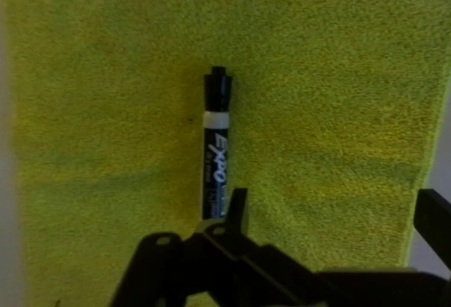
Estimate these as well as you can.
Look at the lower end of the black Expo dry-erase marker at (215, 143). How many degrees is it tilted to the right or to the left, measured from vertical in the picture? 3 degrees to the left.
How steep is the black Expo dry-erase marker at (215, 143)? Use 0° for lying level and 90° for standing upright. 3 degrees.
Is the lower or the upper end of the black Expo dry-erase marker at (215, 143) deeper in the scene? The lower end.
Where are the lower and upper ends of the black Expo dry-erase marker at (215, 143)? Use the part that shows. (211, 220) and (219, 66)
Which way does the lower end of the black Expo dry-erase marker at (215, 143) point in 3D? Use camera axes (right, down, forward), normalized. (-0.06, 0.98, 0.20)
